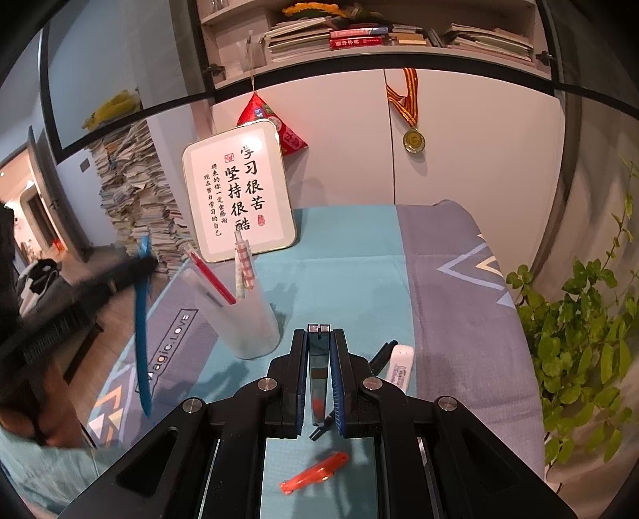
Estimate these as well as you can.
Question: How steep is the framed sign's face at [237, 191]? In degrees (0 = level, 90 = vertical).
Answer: 65°

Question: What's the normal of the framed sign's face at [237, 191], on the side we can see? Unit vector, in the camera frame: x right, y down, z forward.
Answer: [0.00, 0.21, -0.98]

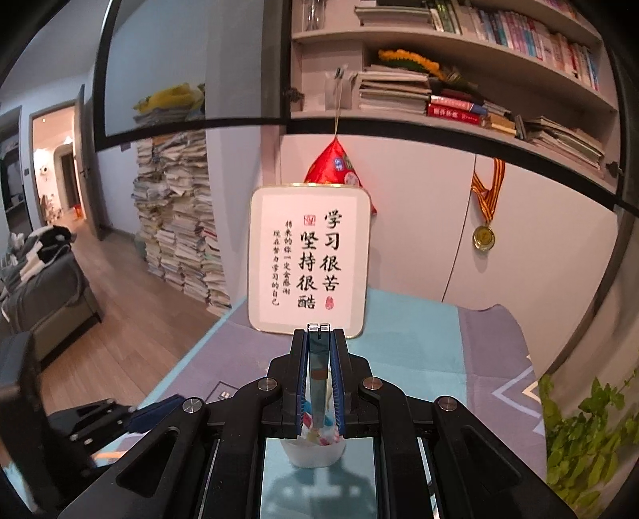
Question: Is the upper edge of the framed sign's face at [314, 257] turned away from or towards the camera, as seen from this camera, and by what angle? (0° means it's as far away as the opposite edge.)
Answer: towards by 3°

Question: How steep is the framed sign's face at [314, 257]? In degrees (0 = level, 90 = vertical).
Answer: 64°

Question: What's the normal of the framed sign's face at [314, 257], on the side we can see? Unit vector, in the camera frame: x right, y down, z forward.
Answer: [-0.07, 0.05, -1.00]

